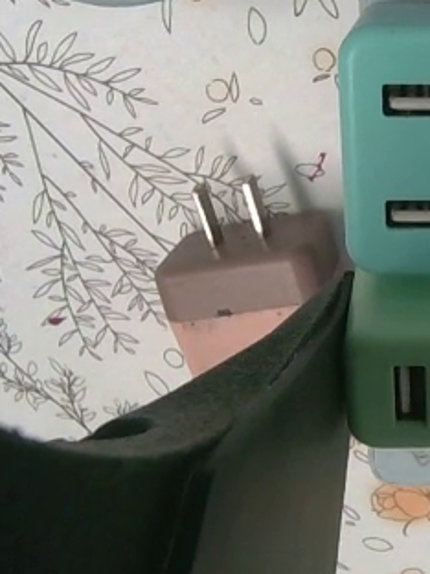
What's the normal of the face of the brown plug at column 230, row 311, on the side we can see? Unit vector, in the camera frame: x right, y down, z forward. [-0.43, 0.40, -0.81]
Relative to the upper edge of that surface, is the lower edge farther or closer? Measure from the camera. Farther.
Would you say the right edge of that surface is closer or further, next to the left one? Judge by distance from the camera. Closer.
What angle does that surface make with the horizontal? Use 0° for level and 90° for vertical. 8 degrees.
